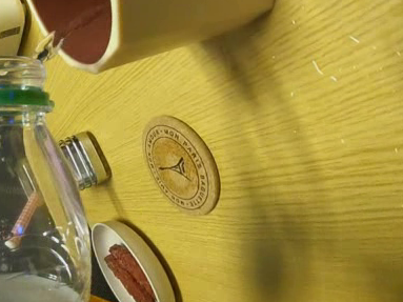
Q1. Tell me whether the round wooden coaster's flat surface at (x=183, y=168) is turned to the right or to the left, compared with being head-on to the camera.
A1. left

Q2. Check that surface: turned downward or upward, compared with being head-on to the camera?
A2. down

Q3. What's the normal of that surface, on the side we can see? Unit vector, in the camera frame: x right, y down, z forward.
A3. [-0.68, 0.33, -0.65]

